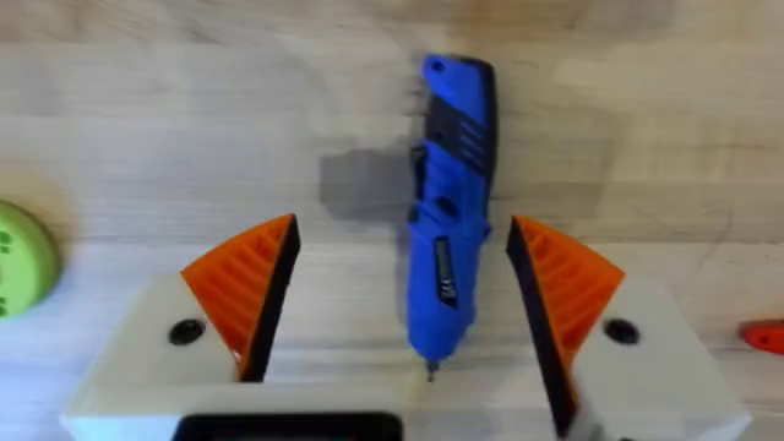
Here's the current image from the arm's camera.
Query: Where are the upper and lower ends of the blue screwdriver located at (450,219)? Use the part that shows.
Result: (470,57) and (431,380)
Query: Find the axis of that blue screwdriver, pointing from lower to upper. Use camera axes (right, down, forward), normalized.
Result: (0.09, -0.97, -0.23)
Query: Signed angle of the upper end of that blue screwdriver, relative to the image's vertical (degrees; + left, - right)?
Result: -7
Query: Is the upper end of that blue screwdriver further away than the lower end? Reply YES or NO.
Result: NO
